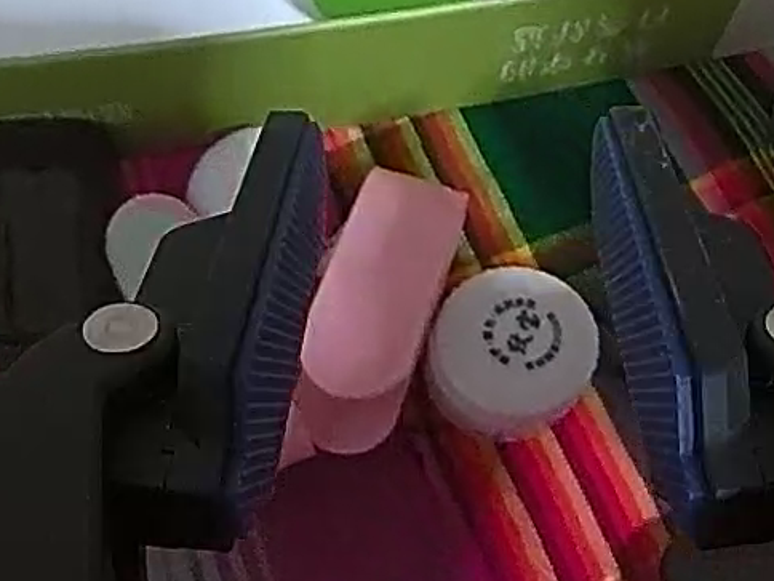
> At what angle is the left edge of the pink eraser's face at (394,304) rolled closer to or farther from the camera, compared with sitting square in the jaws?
closer by 6°
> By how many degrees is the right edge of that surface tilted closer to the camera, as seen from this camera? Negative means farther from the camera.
-5
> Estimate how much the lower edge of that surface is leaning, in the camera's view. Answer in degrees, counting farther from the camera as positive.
-29
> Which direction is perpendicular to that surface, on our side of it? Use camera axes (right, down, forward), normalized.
x=0.07, y=-0.50, z=-0.87
